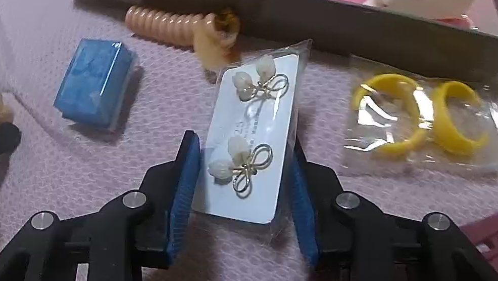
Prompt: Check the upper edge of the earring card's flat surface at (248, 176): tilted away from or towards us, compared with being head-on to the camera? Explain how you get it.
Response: Normal (right, down, forward): x=-0.40, y=-0.29, z=-0.87
Result: away from us

